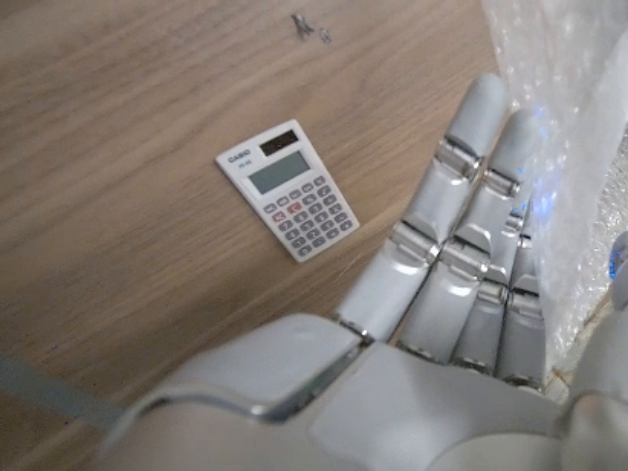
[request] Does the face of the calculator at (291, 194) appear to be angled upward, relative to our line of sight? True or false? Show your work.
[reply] Normal (right, down, forward): [0.15, 0.34, -0.93]
Result: False.
